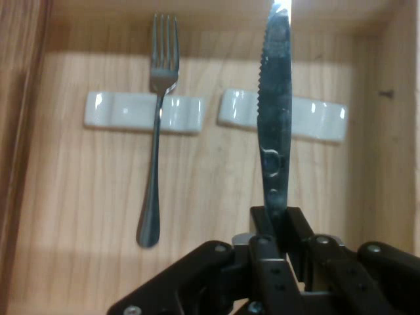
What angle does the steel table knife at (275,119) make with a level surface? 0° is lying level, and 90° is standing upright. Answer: 13 degrees
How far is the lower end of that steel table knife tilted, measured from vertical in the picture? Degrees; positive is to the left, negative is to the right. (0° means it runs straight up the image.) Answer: 1
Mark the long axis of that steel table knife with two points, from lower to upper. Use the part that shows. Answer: (273,230) and (278,0)
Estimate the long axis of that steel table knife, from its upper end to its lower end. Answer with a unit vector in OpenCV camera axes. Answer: x=-0.01, y=1.00, z=0.07
